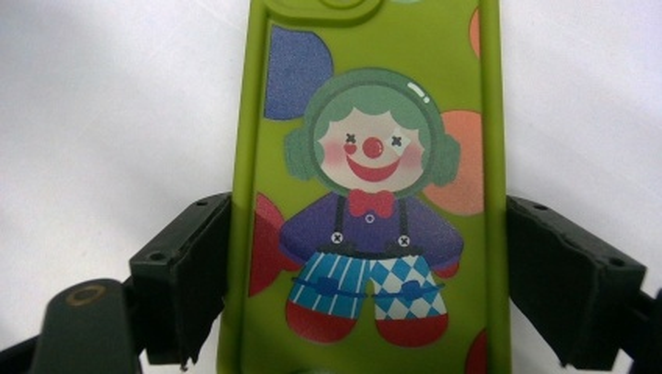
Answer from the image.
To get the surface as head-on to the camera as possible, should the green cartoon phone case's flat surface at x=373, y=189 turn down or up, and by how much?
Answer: Turn it down by 9°.
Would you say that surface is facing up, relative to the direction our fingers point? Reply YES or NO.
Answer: YES
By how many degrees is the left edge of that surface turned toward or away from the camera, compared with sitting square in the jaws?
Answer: Away by 2°.
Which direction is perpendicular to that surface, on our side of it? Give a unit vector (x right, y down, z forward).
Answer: [-0.02, -0.16, -0.99]
